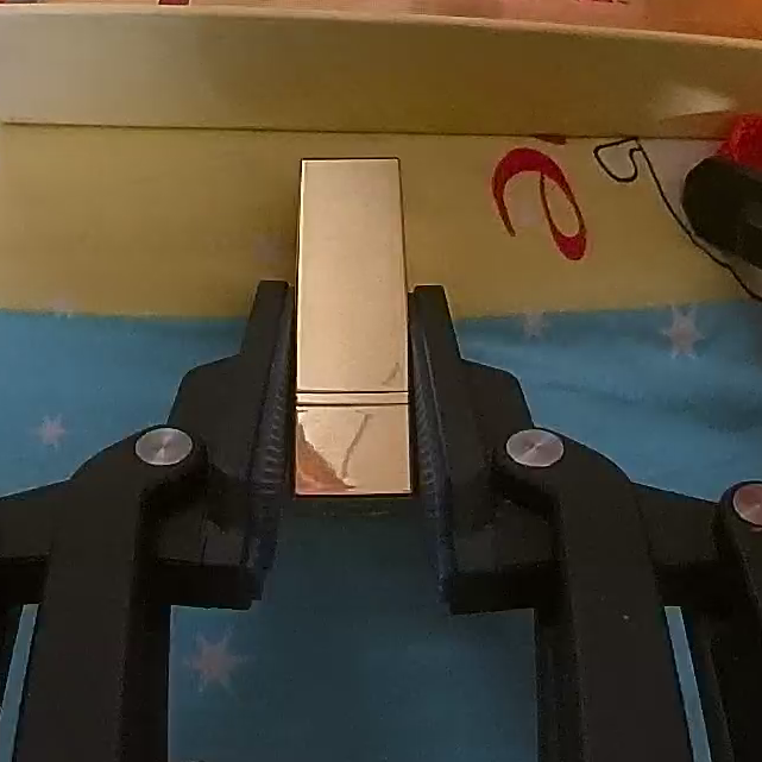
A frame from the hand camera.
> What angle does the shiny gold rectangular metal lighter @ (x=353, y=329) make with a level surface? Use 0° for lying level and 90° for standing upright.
2 deg
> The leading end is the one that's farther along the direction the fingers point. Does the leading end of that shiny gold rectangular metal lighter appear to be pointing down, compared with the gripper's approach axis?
No
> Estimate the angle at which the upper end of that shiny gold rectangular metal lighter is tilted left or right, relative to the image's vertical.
2 deg left
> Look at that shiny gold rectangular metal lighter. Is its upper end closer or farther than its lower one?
Farther
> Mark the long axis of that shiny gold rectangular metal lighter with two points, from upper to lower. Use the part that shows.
(x=348, y=159) and (x=358, y=497)
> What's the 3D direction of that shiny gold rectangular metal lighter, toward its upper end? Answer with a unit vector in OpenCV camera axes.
x=-0.05, y=-0.96, z=0.28
